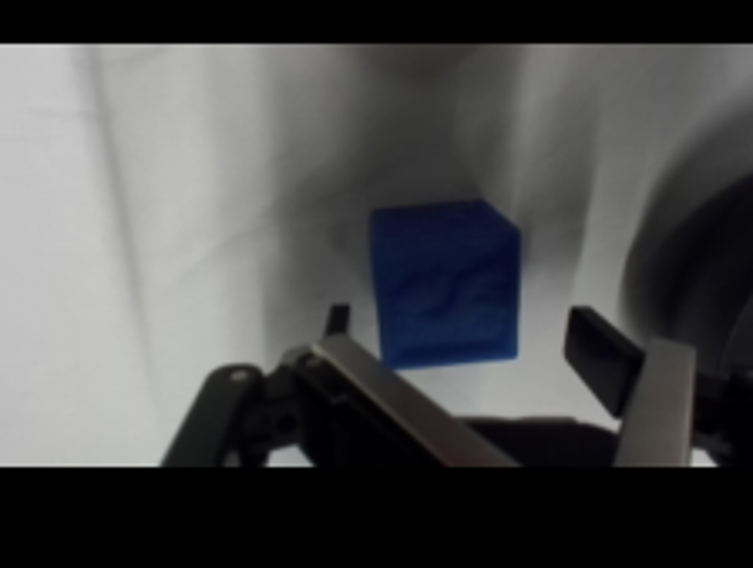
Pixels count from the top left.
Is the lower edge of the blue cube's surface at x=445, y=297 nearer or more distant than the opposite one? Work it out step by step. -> Normal (right, down, forward): x=0.02, y=0.37, z=-0.93
Result: more distant
